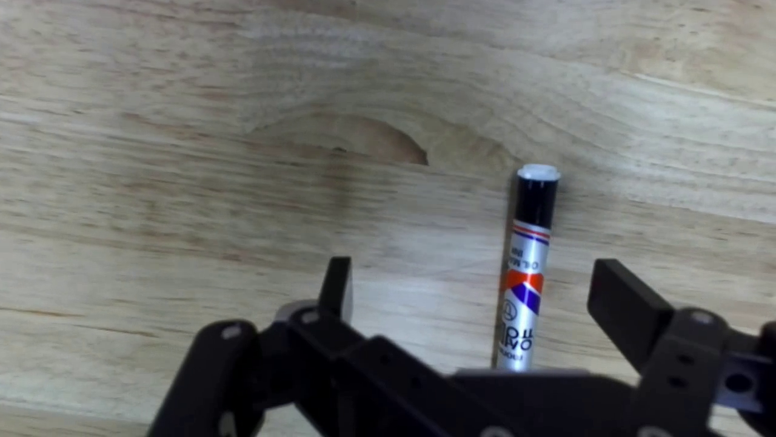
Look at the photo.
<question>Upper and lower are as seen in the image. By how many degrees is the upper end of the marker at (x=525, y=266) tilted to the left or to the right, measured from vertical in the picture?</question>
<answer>right by 7 deg</answer>
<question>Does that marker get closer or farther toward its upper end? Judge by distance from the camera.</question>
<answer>closer</answer>
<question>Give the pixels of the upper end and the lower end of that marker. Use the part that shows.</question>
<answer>(x=537, y=164) and (x=512, y=371)</answer>
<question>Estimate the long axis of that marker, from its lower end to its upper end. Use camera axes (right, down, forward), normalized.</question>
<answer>x=0.02, y=-0.96, z=-0.28</answer>
